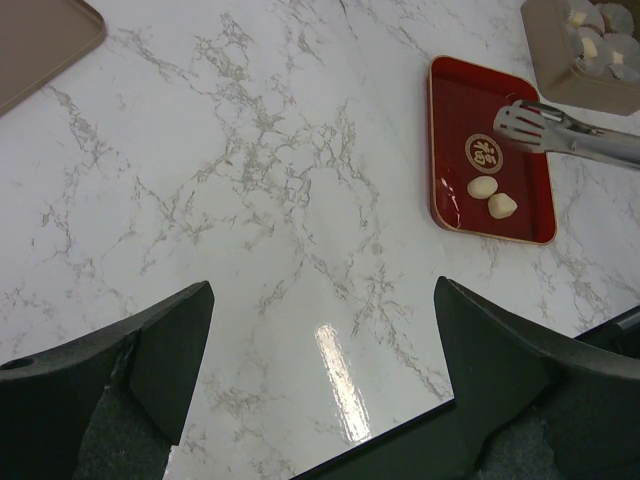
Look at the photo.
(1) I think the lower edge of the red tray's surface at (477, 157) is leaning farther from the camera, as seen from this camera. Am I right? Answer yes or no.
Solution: No
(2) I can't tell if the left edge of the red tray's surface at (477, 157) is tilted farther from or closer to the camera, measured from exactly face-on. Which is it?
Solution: Closer
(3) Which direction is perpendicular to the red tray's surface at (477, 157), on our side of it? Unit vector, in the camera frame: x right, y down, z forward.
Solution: (0.26, -0.29, -0.92)
